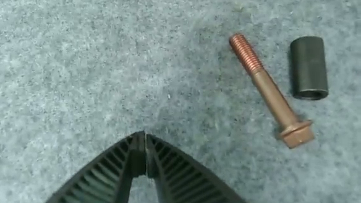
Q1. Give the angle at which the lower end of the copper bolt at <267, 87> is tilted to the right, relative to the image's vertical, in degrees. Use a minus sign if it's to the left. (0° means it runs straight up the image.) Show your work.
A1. Ends: lower <302, 144>; upper <234, 34>
Result: 32

